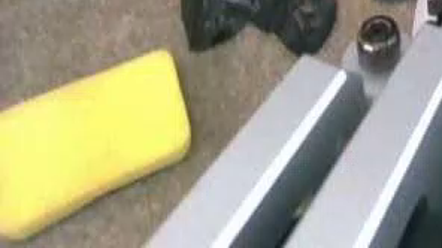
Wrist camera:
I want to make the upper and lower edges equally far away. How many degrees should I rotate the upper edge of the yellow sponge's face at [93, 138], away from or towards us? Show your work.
Normal (right, down, forward): [-0.08, -0.37, -0.92]
Result: turn it 23° towards us
